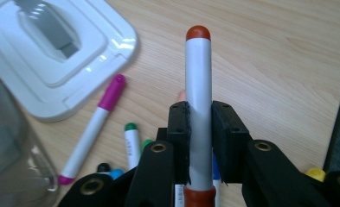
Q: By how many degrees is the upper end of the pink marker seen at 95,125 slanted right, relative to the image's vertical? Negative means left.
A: 28
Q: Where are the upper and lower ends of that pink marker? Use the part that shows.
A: 122,75 and 63,184
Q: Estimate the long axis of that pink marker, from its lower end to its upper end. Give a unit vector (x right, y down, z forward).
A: x=0.41, y=-0.89, z=0.20
